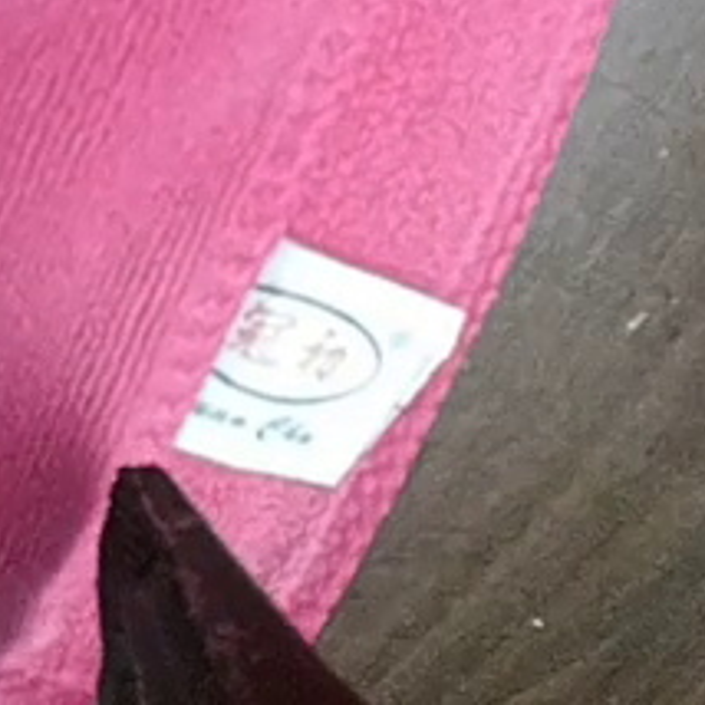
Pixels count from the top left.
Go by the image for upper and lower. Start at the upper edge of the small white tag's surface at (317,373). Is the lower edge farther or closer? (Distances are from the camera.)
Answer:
farther
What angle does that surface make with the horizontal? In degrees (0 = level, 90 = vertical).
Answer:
5 deg
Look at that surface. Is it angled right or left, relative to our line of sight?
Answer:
right
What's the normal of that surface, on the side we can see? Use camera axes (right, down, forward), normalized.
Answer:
[0.41, 0.53, -0.74]
